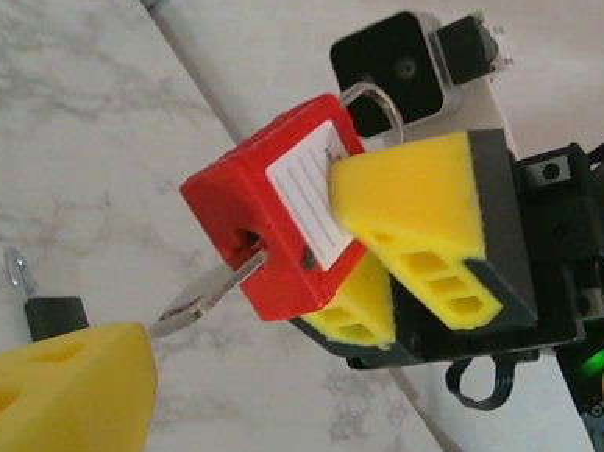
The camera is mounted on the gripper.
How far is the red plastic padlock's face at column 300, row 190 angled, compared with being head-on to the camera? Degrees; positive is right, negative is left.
50
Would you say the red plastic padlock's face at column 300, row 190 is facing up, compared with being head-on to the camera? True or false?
True.
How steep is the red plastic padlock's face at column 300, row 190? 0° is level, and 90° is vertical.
25 degrees.
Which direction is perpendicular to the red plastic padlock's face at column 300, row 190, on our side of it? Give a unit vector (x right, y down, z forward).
x=0.74, y=-0.23, z=-0.64
